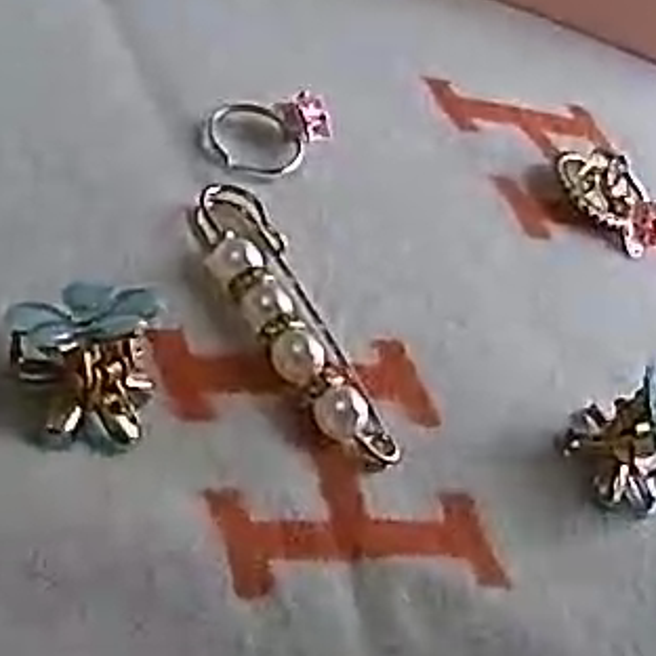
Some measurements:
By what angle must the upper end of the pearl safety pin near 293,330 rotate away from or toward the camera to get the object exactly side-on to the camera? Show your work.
Ends: upper 201,192; lower 380,471
Axis, lower to upper (right, down, forward): x=-0.48, y=-0.74, z=0.47
Result: Turn it 29° toward the camera.
